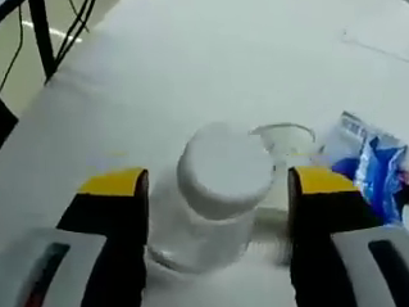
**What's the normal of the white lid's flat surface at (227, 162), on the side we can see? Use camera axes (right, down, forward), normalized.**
[0.15, -0.60, -0.79]

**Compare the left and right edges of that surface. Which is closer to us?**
the left edge

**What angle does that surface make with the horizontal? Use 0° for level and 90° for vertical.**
6 deg

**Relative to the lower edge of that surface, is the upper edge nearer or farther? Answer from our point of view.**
farther

